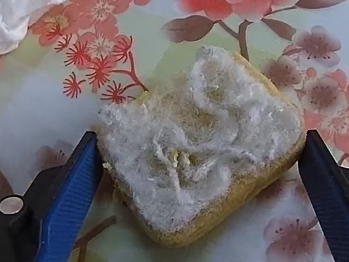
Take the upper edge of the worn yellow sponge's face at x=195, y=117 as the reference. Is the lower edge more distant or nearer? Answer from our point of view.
nearer

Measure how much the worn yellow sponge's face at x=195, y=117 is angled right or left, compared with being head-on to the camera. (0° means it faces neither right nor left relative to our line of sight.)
left by 6 degrees

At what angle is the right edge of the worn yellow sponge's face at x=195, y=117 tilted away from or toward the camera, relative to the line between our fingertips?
toward by 5 degrees

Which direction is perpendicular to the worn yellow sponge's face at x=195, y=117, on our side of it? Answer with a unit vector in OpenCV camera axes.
x=-0.15, y=-0.40, z=-0.90

